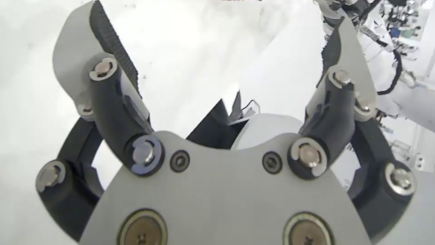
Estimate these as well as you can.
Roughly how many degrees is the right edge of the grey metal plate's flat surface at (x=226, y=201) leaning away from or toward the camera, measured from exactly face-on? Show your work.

Normal (right, down, forward): [0.00, -0.42, -0.91]
Result: Away from the camera by 2 degrees

